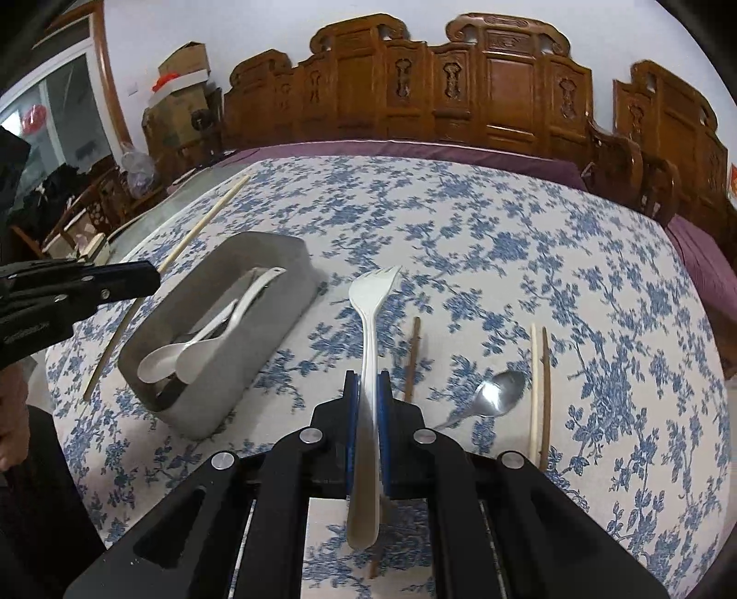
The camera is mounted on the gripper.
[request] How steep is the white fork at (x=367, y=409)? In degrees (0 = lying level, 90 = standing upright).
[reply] 12 degrees.
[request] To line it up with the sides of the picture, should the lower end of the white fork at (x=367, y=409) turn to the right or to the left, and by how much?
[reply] Turn it to the right by 1 degree.
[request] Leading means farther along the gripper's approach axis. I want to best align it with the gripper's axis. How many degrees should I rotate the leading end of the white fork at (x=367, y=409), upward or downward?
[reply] Turn it downward by 45 degrees.
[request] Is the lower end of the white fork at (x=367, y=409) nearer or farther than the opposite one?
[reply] Nearer.
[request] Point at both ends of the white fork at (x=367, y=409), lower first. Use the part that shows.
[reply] (x=364, y=549) and (x=370, y=265)
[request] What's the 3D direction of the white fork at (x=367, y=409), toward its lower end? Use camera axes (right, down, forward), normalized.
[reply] x=-0.02, y=0.85, z=-0.53
